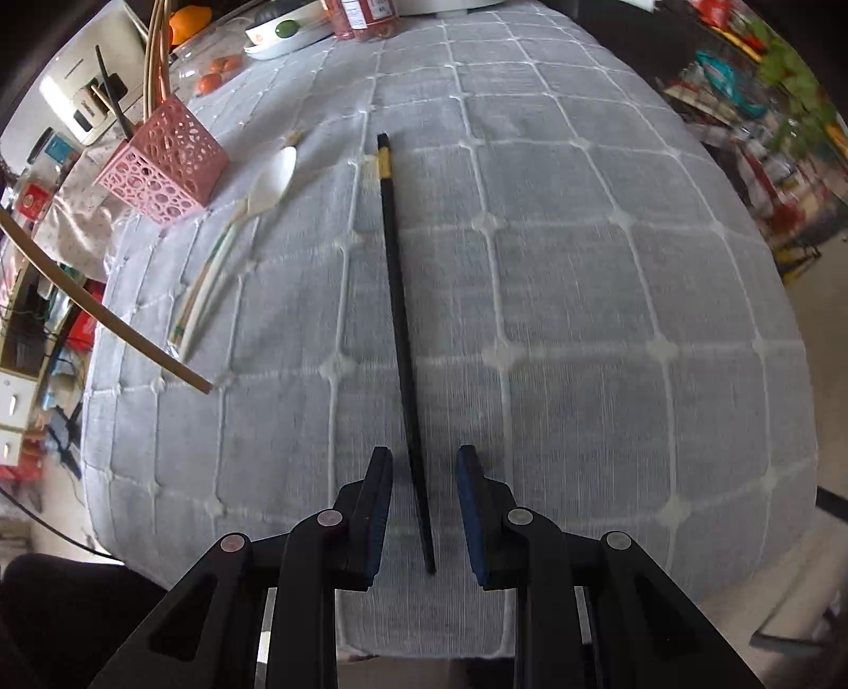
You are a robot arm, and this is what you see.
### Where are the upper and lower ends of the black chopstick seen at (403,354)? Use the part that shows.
(382,133) and (431,575)

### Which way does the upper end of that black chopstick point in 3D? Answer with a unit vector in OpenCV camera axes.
x=-0.12, y=-0.94, z=0.32

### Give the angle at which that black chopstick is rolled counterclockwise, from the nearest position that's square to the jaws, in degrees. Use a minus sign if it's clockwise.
8

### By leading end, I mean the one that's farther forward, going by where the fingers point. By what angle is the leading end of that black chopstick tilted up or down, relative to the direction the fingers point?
61° up

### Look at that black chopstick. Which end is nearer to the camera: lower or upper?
lower

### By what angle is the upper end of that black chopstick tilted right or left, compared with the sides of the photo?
6° left

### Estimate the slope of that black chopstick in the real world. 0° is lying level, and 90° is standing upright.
1°

